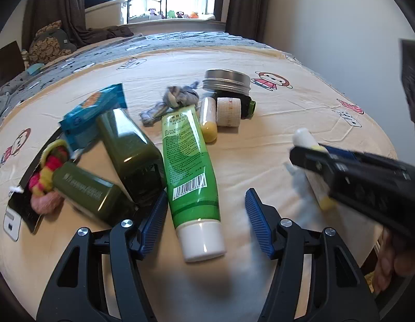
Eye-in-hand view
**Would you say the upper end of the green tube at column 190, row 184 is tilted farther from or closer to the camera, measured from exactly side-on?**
Farther.

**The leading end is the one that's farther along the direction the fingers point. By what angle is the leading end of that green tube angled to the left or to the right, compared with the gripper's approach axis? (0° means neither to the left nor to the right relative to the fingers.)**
Left by 13 degrees.

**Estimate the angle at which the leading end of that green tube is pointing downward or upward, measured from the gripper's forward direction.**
Up by 30 degrees.

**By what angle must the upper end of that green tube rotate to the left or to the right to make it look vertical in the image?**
Turn it right by 10 degrees.

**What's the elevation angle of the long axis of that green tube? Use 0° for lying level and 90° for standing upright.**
3 degrees.

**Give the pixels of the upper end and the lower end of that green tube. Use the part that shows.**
column 178, row 107 and column 205, row 259

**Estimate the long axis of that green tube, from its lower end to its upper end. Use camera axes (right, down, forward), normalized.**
[-0.21, -0.74, 0.64]

